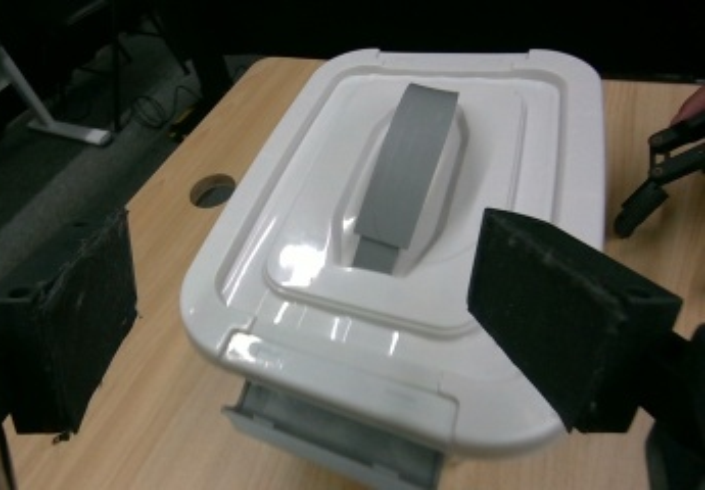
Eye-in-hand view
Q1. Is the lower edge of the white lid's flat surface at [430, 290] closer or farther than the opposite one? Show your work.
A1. Normal (right, down, forward): (-0.08, -0.64, -0.76)
Result: Closer

